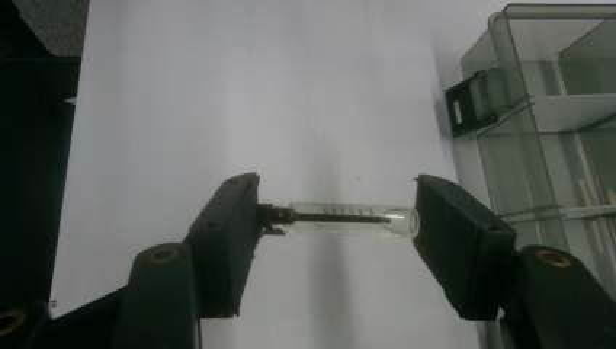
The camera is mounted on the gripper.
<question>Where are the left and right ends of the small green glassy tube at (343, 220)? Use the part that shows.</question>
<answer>(271, 216) and (419, 223)</answer>
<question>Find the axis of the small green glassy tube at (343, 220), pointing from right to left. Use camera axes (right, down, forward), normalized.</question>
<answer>(-1.00, -0.04, 0.08)</answer>
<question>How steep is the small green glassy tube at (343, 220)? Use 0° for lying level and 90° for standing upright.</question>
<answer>9°.</answer>
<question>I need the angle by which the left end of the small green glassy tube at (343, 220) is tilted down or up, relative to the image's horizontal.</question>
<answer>3° up.</answer>
